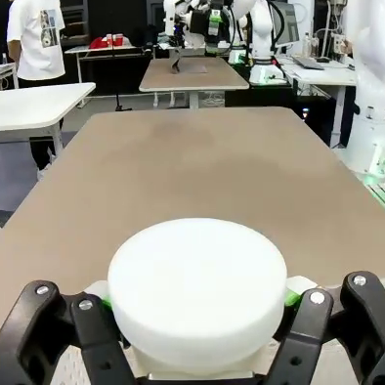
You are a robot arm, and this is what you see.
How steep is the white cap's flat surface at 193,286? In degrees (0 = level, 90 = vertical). 6°
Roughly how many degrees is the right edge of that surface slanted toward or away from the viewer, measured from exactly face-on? 5° toward the viewer
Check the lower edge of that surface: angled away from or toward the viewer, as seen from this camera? toward the viewer
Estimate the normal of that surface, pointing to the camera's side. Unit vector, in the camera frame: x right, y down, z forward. (-0.06, -0.83, -0.55)
